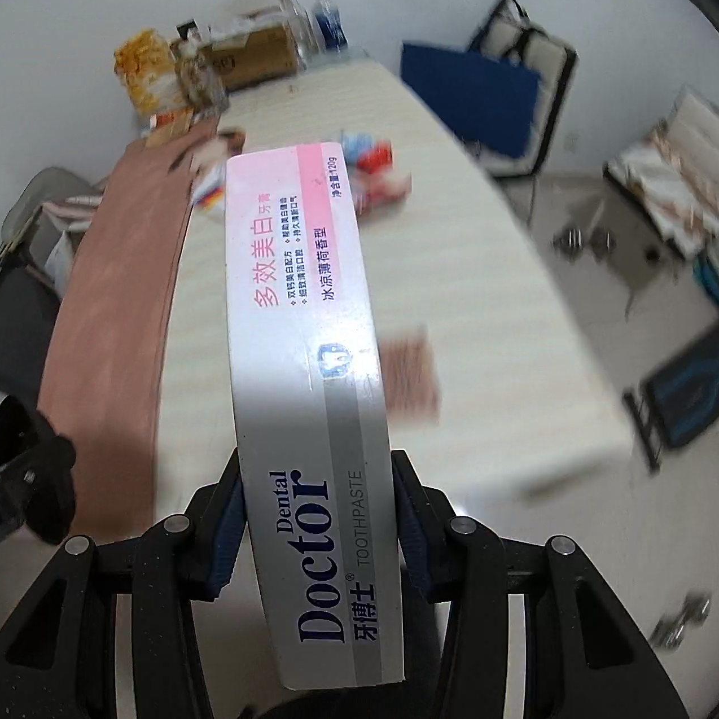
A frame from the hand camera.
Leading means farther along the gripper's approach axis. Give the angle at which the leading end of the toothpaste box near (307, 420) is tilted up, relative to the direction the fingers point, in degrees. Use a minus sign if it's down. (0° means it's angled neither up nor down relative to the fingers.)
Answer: 67
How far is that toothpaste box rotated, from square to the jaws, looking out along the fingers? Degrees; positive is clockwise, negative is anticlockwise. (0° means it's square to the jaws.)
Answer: -6
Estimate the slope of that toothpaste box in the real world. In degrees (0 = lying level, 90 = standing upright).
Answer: 16°.
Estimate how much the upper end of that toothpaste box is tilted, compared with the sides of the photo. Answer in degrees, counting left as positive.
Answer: 5
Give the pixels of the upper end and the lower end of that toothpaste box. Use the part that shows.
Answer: (285, 145) and (336, 690)
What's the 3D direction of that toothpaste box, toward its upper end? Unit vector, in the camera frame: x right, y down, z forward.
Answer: [-0.11, -0.98, 0.15]
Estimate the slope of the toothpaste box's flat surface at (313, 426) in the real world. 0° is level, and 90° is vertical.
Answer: 19°.
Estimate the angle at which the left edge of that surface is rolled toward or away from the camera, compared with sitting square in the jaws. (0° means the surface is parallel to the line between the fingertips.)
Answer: 2° away.
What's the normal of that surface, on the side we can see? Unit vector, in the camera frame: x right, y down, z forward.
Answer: [0.08, -0.15, -0.98]
